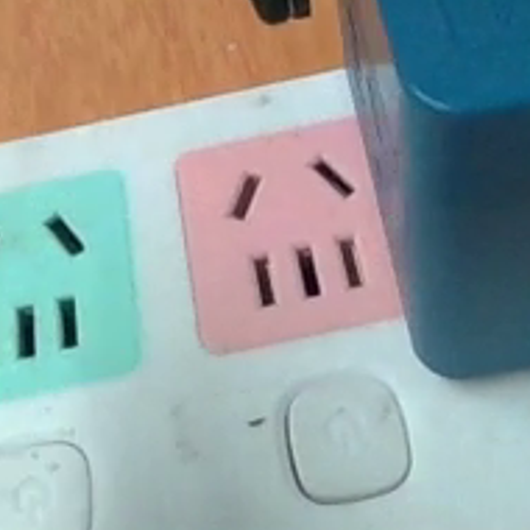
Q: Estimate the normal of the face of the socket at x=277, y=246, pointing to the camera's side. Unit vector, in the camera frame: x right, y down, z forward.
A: (-0.12, -0.44, -0.89)
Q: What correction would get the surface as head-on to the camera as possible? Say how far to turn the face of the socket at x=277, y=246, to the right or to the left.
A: Turn it right by 7°
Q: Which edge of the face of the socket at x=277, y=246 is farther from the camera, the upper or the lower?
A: Upper
